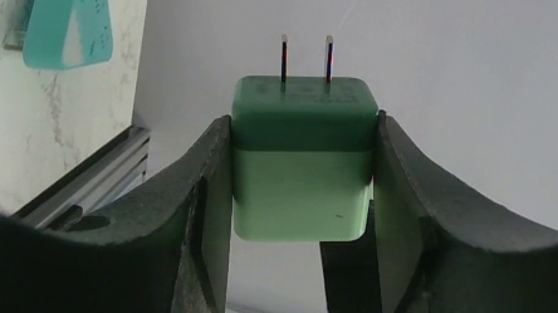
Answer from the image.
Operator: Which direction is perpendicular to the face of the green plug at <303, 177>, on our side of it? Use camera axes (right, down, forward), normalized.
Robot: x=0.03, y=0.54, z=-0.84
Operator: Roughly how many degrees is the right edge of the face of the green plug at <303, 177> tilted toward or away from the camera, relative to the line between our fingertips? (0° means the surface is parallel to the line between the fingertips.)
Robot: 5° away from the camera
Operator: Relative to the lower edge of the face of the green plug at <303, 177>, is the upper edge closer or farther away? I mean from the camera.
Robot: closer
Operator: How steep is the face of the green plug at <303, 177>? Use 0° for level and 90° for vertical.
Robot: 78°
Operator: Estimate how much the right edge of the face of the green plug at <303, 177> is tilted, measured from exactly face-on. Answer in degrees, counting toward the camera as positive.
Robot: -5
